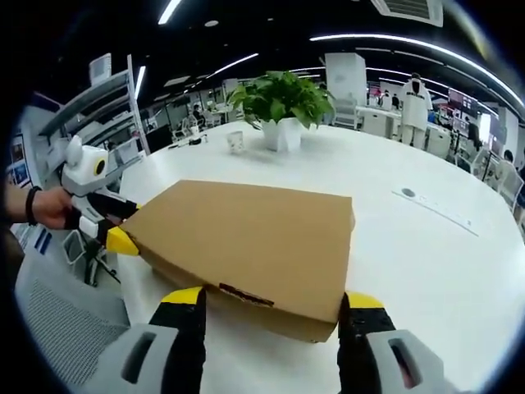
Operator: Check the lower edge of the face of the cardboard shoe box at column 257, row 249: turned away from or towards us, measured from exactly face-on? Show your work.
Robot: Normal (right, down, forward): x=-0.14, y=-0.84, z=-0.53
Result: towards
